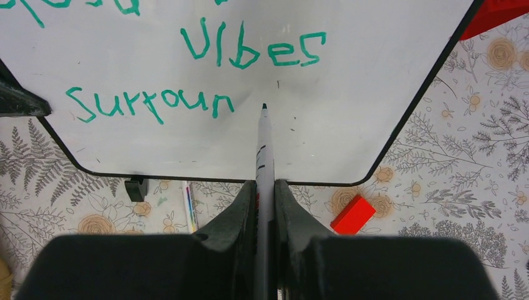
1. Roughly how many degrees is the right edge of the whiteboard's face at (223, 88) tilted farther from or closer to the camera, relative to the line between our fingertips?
Farther by 1°
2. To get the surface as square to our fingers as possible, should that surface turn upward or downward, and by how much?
0°
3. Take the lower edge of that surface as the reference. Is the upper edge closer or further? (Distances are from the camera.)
Closer
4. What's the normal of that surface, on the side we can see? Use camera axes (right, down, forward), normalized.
x=0.02, y=0.76, z=-0.64
